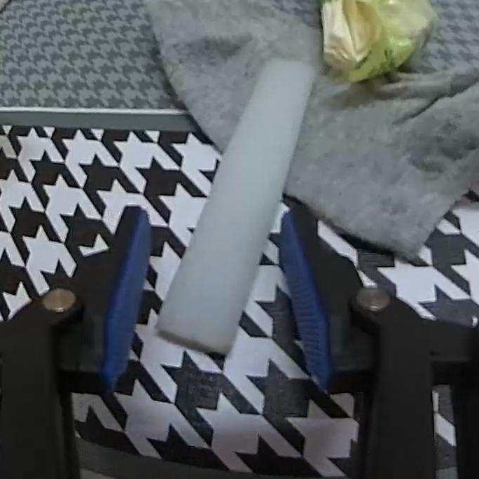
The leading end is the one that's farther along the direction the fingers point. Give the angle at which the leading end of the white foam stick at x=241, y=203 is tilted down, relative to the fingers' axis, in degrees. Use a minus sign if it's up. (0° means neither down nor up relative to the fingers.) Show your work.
Ends: upper x=288, y=57; lower x=190, y=347
Axis, lower to upper (right, down, forward): x=0.30, y=-0.90, z=0.31
Fingers: x=-0.06, y=-0.54, z=0.84
Result: -40
